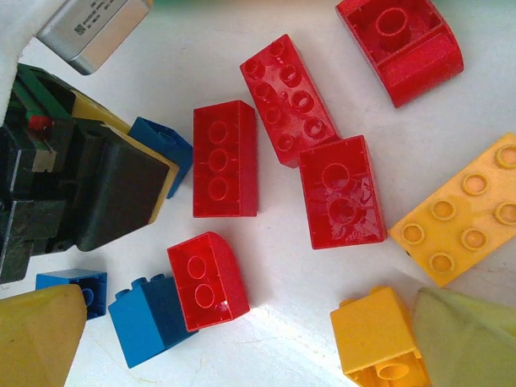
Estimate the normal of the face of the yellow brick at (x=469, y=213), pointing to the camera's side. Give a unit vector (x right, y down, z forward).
[-0.44, -0.07, -0.90]

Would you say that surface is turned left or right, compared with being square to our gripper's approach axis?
Left.

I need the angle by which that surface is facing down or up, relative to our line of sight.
1° up.

